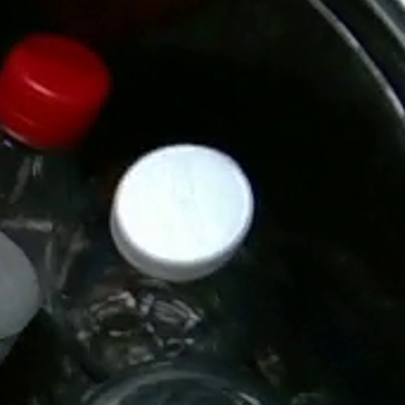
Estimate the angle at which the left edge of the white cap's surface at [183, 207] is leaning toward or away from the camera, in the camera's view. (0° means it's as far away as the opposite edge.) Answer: Away by 1°.
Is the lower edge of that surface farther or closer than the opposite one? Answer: Closer.
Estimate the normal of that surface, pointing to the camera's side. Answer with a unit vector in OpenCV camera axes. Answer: (0.00, -0.44, -0.90)
